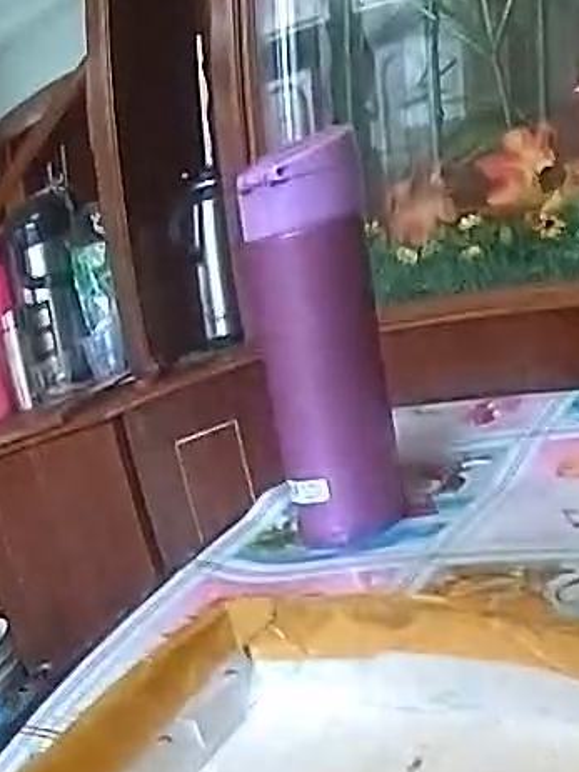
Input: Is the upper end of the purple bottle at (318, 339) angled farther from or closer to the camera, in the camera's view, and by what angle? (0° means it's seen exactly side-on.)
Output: 8° closer
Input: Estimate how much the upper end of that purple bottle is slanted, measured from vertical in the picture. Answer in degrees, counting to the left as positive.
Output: 12
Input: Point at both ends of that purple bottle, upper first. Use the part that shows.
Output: (283, 141) and (367, 538)
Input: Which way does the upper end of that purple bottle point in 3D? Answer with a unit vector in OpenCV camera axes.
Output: (-0.29, -0.94, -0.16)
